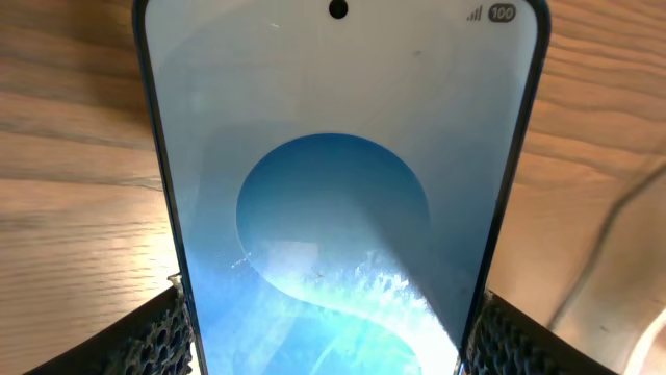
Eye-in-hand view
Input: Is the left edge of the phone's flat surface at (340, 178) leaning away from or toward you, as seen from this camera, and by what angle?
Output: Away by 1 degree.
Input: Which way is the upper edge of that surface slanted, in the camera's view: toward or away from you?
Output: Toward.
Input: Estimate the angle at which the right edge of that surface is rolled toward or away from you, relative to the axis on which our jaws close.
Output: Toward by 1 degree.
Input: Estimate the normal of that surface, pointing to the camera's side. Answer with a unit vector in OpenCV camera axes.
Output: x=-0.03, y=0.40, z=-0.92
